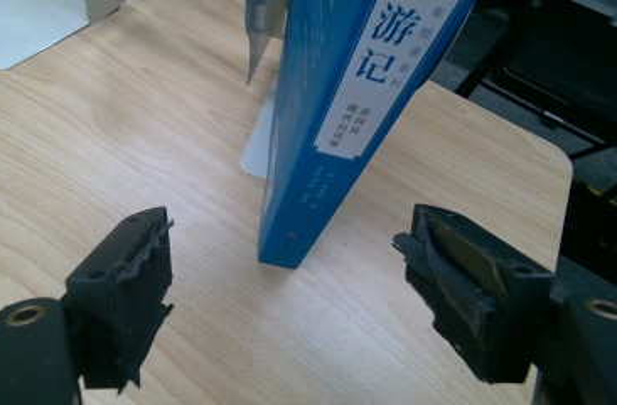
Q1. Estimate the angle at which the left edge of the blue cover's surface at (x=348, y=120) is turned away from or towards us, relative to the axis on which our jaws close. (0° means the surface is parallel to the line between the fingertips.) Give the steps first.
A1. Normal (right, down, forward): x=-0.11, y=0.83, z=-0.55
Line between the fingertips: x=0.99, y=0.01, z=0.14
Result: Away by 11 degrees.

